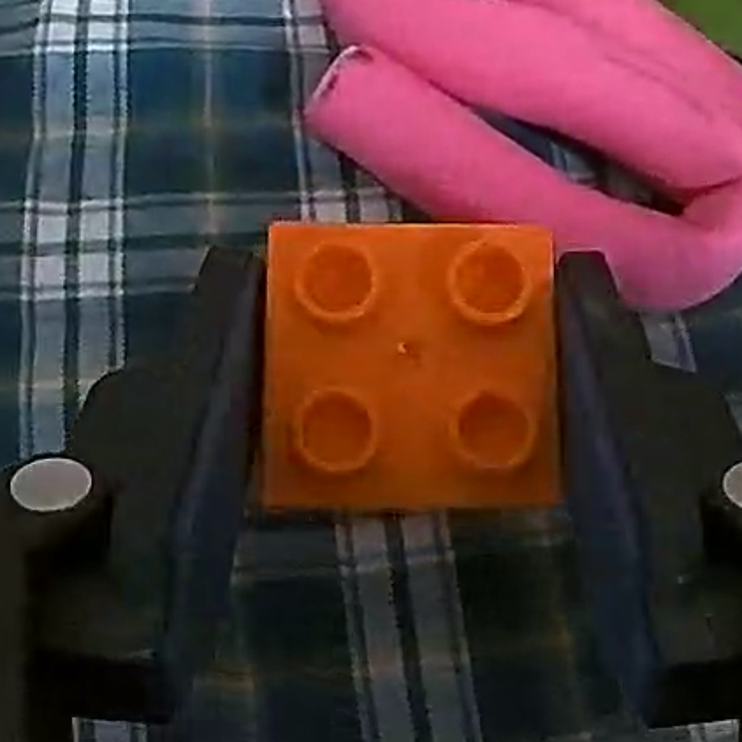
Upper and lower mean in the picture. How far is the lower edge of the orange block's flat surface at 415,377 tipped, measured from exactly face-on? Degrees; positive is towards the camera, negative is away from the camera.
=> 0
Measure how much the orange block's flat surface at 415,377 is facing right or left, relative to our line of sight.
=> Right by 2°
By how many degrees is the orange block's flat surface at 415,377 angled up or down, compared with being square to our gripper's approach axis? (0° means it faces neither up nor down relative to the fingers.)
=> Up by 36°
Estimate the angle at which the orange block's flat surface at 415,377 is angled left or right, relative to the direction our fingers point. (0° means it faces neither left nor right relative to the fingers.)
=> Right by 1°
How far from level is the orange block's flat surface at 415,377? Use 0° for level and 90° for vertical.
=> 20°
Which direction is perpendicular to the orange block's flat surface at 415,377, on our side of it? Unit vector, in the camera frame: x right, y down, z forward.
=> (0.00, -0.01, -1.00)
